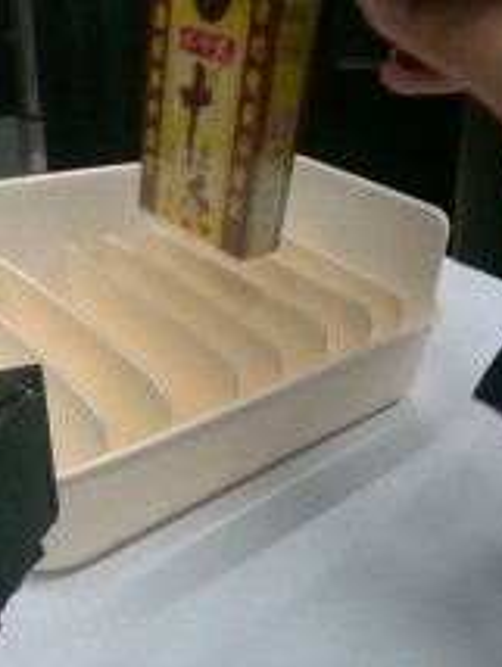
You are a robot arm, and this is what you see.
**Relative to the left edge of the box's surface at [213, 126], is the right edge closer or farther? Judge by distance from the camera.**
Closer

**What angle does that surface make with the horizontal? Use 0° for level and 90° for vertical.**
85 degrees

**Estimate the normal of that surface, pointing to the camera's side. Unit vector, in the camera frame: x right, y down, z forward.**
(-0.68, 0.23, -0.69)

